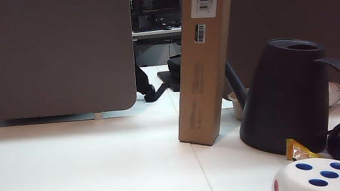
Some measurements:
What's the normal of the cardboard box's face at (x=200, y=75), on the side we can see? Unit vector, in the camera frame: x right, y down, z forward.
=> x=-0.34, y=0.24, z=-0.91
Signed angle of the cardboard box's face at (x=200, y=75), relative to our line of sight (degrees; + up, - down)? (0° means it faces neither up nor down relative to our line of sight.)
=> -11
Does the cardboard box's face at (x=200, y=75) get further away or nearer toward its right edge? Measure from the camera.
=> Nearer.
